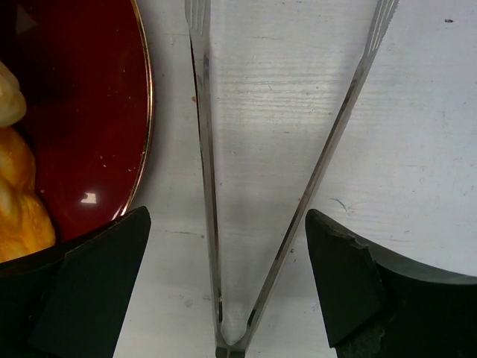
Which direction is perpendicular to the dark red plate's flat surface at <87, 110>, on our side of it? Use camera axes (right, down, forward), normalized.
(-0.13, 0.16, -0.98)
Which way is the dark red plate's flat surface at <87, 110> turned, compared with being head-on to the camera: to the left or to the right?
left
